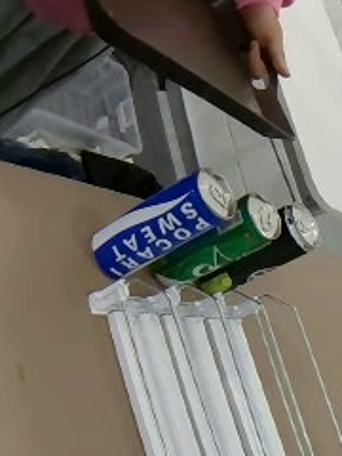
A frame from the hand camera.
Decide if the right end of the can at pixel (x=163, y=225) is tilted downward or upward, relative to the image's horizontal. Up.
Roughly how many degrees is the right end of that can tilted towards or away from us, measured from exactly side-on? Towards by 29°.
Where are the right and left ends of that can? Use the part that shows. (x=230, y=191) and (x=96, y=262)
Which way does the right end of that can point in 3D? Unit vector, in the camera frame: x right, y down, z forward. [0.79, -0.40, -0.47]
